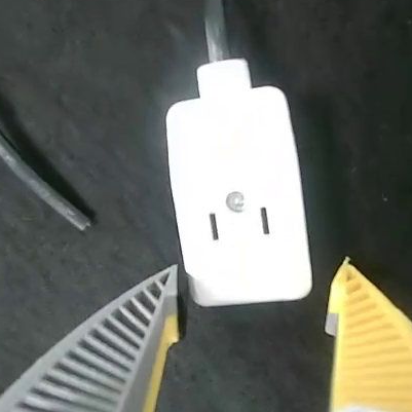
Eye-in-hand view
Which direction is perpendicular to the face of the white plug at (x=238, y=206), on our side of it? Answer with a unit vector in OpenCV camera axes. x=-0.19, y=0.06, z=-0.98
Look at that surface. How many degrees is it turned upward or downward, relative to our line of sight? 3 degrees downward
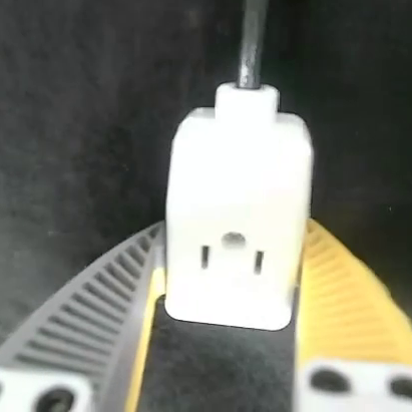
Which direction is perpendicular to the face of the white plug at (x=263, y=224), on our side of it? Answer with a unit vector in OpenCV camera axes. x=-0.13, y=0.41, z=-0.90
